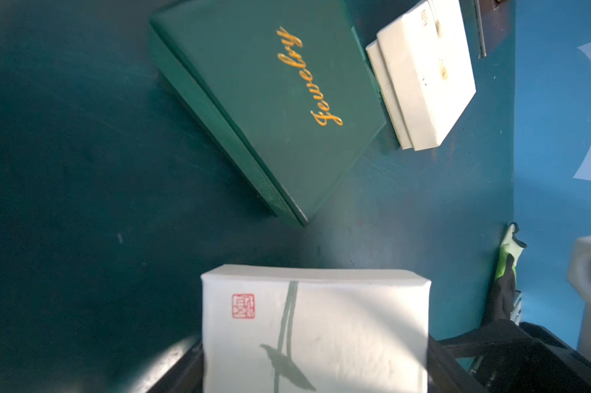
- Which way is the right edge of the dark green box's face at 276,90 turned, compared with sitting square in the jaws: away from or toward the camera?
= Away
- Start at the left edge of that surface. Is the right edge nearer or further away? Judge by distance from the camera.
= Further away
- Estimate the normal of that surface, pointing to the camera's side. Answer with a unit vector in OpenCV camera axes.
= (0.53, 0.03, -0.85)
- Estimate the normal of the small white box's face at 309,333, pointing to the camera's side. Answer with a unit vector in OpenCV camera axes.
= (-0.03, -0.01, -1.00)
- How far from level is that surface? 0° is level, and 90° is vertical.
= 34 degrees
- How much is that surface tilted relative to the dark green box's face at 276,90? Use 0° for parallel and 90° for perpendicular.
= 34 degrees
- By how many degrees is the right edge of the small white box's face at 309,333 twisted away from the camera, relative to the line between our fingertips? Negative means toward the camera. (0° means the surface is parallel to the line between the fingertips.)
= 2
